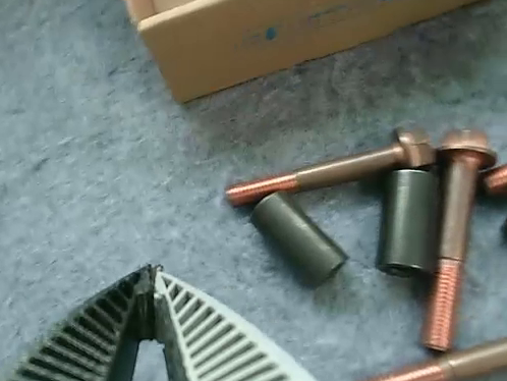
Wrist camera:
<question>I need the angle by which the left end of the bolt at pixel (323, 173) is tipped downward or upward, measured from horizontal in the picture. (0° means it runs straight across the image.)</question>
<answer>Downward by 14 degrees</answer>
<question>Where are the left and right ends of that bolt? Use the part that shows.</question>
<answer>(227, 197) and (433, 147)</answer>
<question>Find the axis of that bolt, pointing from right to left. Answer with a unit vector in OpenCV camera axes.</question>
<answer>(-0.96, 0.24, 0.13)</answer>
